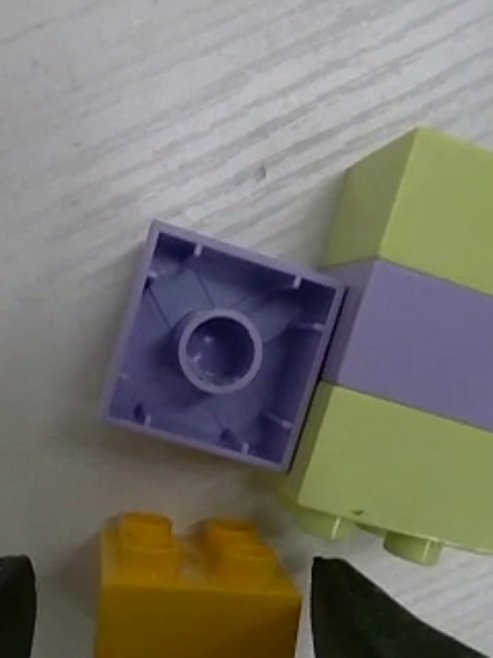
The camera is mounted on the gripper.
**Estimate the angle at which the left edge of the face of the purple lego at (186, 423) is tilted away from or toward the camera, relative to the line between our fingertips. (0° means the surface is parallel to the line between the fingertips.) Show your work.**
Normal (right, down, forward): x=0.16, y=0.01, z=-0.99
Line between the fingertips: x=1.00, y=0.00, z=0.06
Result: toward the camera by 6 deg

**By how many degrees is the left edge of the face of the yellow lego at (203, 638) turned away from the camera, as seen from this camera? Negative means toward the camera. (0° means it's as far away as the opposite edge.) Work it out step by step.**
Normal (right, down, forward): x=0.18, y=0.00, z=-0.98
Result: -8

